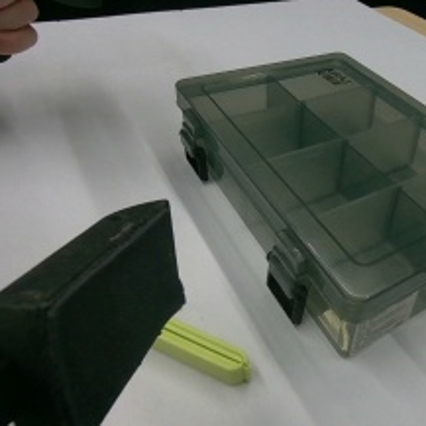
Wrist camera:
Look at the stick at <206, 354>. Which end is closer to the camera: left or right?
The right end
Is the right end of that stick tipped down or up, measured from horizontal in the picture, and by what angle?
Down by 26°
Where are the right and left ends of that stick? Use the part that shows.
<251, 375> and <160, 331>
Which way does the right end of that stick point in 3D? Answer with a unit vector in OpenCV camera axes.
[0.81, 0.33, -0.48]
